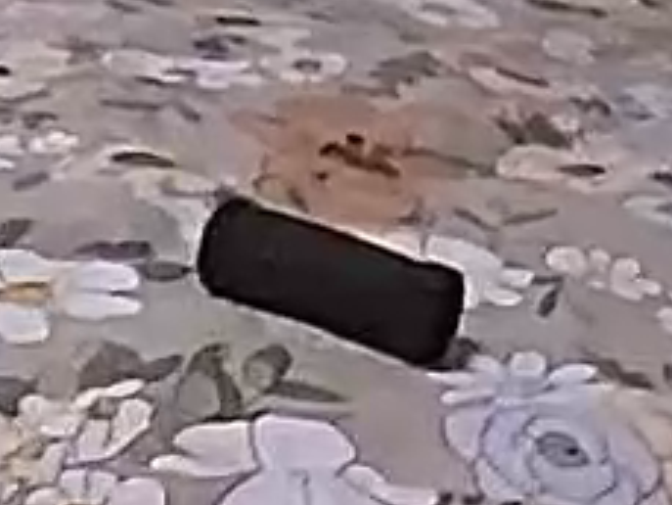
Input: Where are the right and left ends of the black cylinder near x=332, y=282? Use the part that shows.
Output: x=466, y=332 and x=197, y=234
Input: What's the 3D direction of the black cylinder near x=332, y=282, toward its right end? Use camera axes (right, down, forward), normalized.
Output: x=0.91, y=0.32, z=-0.27
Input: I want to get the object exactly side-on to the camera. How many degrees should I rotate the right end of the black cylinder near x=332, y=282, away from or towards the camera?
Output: Turn it 16 deg away from the camera
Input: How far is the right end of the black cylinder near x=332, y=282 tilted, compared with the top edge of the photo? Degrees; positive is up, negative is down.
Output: -20
